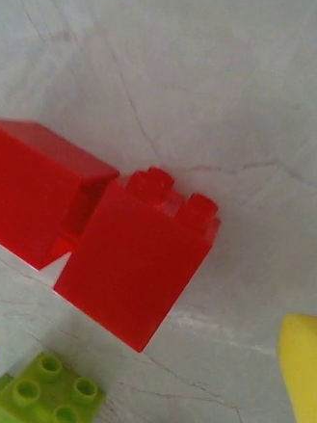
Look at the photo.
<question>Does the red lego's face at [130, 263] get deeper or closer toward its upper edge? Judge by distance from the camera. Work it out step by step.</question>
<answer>Normal (right, down, forward): (-0.22, 0.19, -0.96)
Result: closer</answer>
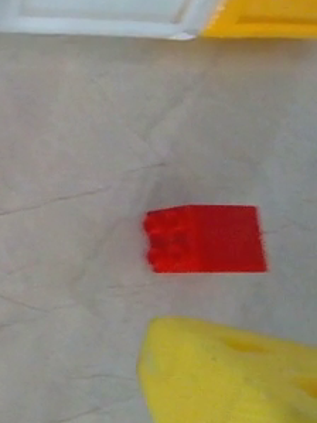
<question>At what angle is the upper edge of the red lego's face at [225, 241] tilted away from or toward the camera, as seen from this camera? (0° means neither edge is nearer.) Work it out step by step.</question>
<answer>Normal (right, down, forward): (0.59, -0.05, -0.81)
Result: 1 degree away</answer>
